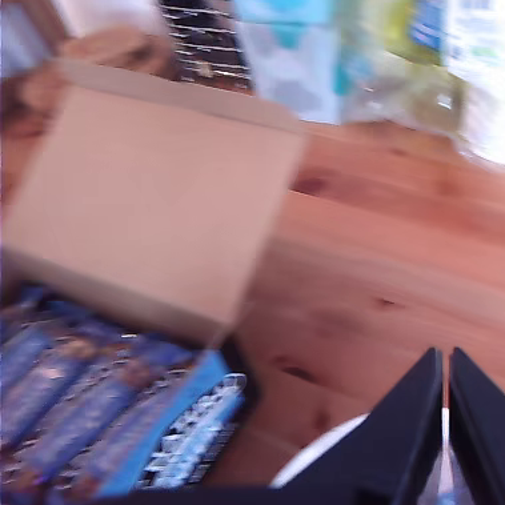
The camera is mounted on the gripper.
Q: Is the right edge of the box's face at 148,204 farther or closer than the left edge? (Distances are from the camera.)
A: closer
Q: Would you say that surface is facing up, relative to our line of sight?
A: yes
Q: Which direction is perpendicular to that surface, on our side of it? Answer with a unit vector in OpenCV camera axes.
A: x=-0.52, y=-0.27, z=-0.81
